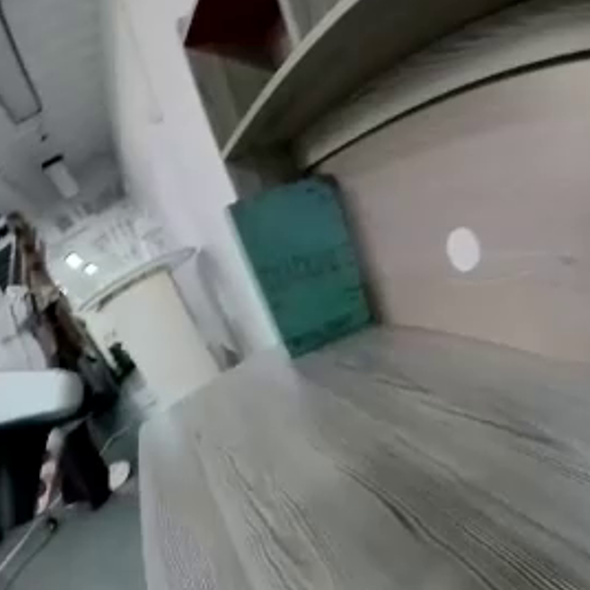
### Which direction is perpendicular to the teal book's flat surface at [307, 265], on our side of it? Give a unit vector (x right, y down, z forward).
[0.32, 0.02, -0.95]

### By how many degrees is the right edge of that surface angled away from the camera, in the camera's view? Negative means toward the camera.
21

